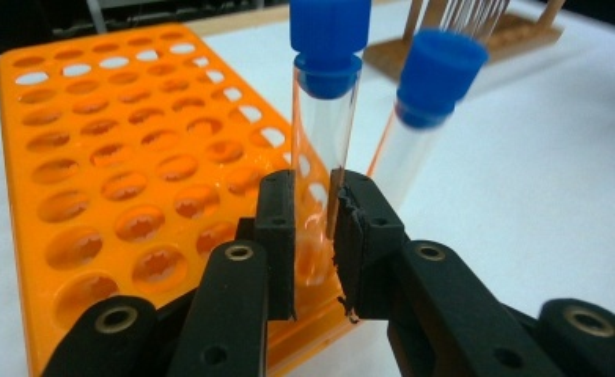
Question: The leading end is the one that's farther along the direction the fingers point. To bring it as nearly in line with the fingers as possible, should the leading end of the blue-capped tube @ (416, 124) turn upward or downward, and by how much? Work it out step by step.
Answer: Ends: lower (378, 200); upper (459, 35)
Axis, upper to lower (right, down, forward): [-0.09, 0.56, 0.82]
Fingers: [-0.07, -0.30, 0.95]
Result: Turn it 52 degrees up.

